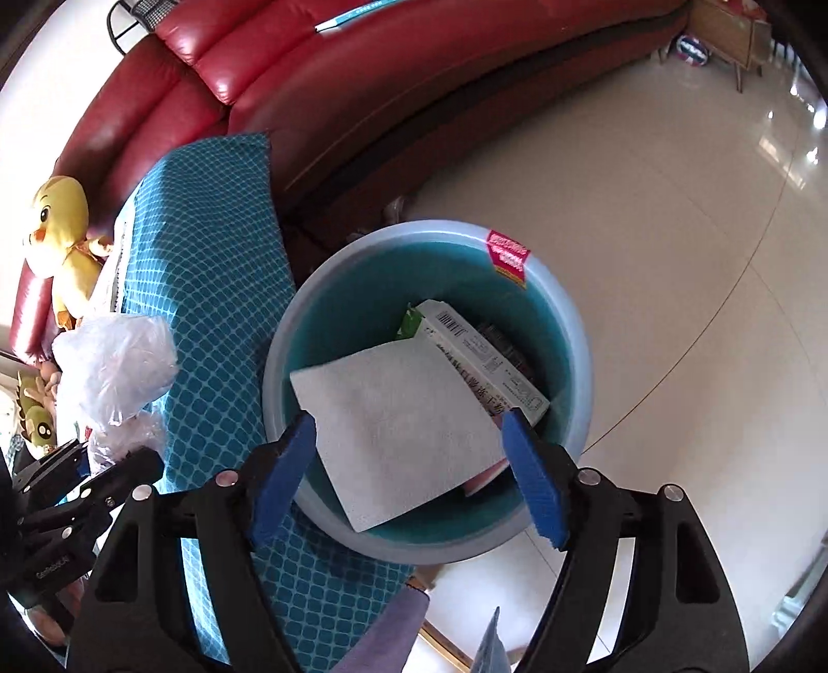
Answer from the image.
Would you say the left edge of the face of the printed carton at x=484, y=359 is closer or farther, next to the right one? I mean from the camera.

closer

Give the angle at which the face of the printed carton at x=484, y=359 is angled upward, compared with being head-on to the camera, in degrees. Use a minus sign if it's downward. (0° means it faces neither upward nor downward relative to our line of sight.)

28

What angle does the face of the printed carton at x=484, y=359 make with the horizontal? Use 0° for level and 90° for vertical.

30 degrees

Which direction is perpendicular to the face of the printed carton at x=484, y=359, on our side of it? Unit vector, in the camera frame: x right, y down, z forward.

x=0.08, y=-0.51, z=-0.85

